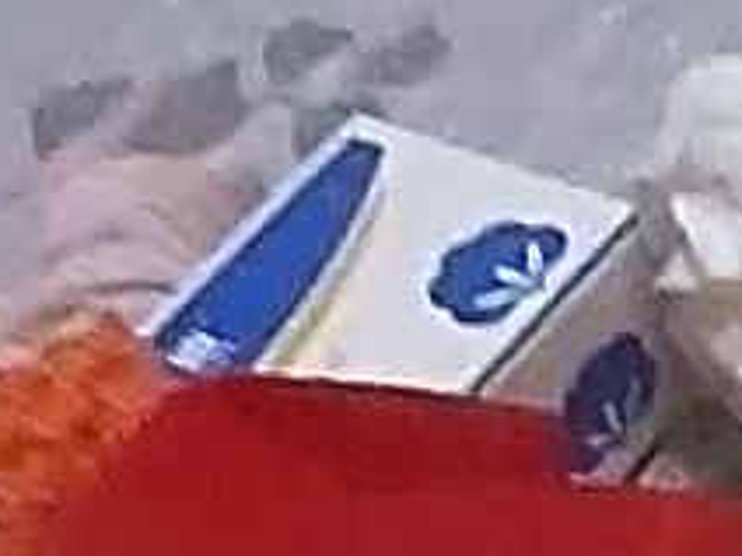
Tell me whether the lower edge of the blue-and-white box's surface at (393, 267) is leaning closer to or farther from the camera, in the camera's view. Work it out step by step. Normal (right, down, forward): x=-0.35, y=-0.73, z=-0.59
Result: Closer to the camera.
